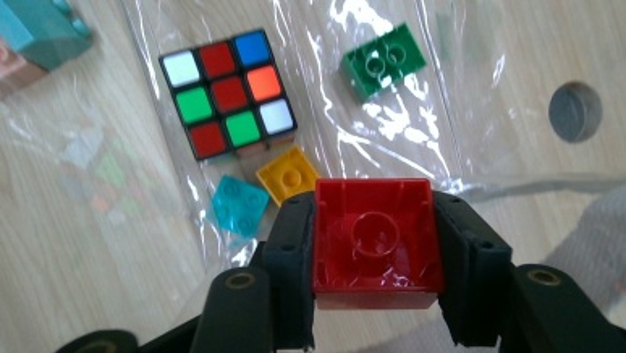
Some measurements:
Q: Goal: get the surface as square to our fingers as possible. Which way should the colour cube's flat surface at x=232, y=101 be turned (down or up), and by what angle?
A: Turn it down by 15 deg
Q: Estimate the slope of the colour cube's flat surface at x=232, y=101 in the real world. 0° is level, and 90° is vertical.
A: 0 deg
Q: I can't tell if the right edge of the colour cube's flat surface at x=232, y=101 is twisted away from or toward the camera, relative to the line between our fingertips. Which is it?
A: Away from the camera
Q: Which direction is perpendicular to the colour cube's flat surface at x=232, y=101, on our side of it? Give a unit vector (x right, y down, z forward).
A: [0.10, 0.00, -0.99]
